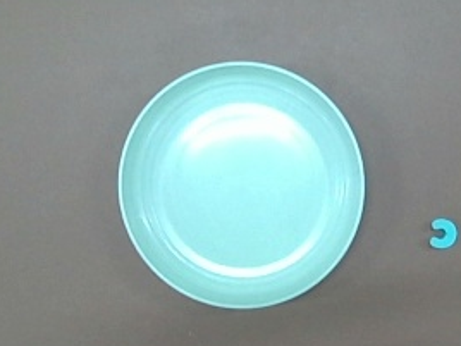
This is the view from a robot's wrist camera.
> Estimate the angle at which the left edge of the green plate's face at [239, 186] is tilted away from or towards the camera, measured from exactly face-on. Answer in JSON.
{"direction": "away", "degrees": 4}
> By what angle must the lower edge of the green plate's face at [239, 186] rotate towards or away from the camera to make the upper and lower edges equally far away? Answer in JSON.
{"turn": "towards", "degrees": 2}
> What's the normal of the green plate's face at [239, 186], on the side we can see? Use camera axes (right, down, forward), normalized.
[-0.09, 0.02, -1.00]
